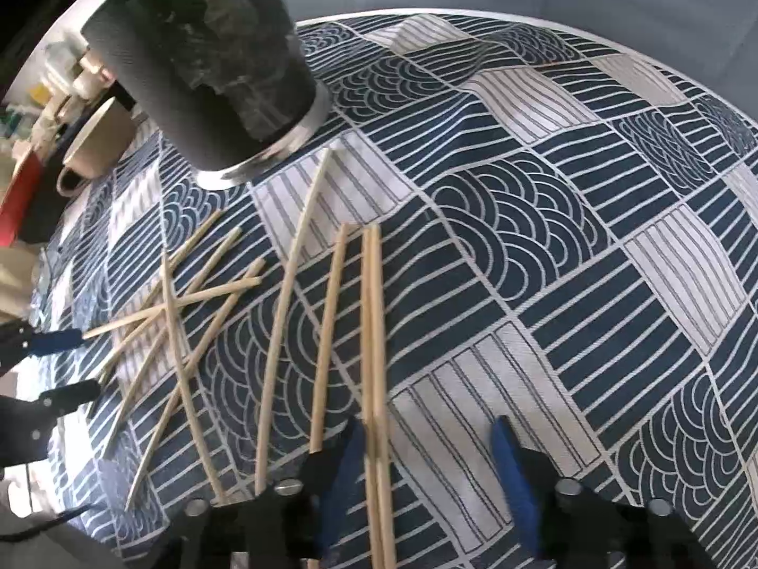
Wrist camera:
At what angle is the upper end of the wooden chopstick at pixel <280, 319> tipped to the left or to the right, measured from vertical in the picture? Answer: to the right by 11 degrees
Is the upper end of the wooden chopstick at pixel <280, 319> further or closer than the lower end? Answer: further
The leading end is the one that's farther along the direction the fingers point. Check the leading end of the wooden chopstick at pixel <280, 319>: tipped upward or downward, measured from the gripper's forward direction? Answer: upward
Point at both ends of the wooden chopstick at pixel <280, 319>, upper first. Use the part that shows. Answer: <329, 148> and <260, 495>
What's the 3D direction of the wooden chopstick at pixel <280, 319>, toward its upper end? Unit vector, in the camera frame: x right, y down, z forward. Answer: x=0.14, y=-0.93, z=0.34
